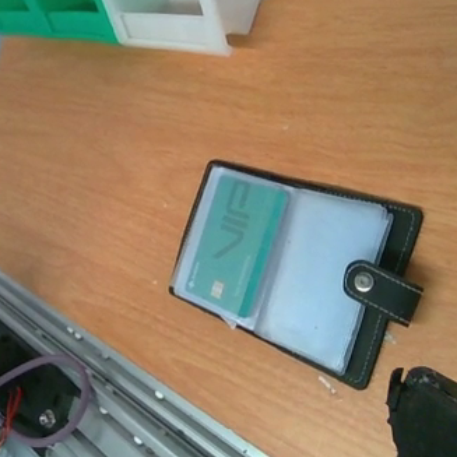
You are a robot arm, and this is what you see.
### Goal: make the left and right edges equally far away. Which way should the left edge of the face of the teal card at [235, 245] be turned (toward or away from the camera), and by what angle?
Turn it toward the camera by 34°

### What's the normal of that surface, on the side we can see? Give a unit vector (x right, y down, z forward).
[-0.56, -0.16, -0.81]

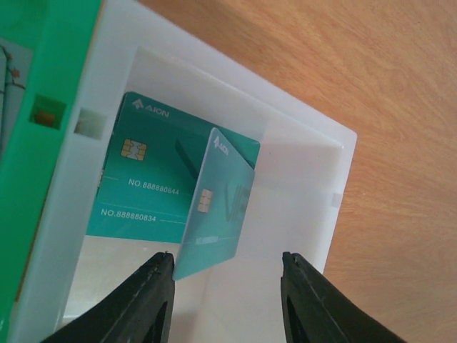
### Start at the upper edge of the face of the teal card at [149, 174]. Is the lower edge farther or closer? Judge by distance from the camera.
Farther

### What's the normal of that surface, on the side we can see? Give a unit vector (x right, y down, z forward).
[0.55, 0.14, -0.82]

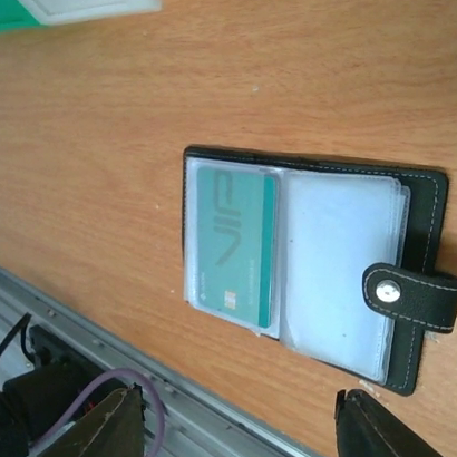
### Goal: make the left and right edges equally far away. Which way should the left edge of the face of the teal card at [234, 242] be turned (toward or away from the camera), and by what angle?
Turn it toward the camera by 42°

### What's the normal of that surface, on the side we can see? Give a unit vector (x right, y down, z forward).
[-0.66, 0.18, -0.73]

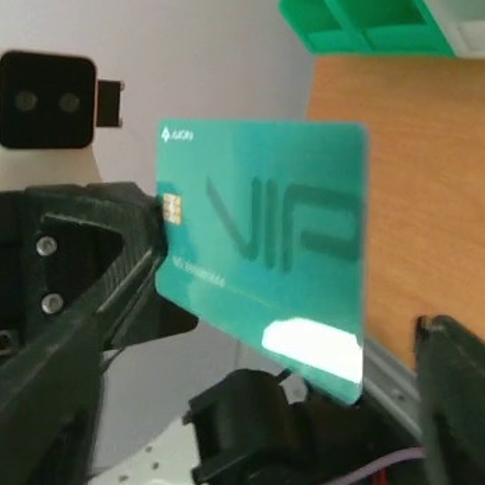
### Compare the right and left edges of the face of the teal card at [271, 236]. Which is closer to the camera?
Right

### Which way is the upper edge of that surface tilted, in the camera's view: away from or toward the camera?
Toward

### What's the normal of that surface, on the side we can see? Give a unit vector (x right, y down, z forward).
[-0.82, 0.11, -0.56]

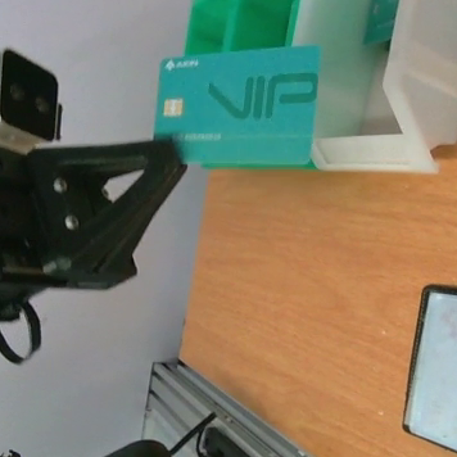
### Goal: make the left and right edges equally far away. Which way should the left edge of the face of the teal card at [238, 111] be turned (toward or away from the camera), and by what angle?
Turn it toward the camera by 27°

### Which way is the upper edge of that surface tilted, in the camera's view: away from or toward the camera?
Away

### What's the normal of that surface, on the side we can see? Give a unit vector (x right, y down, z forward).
[-0.45, -0.12, -0.88]

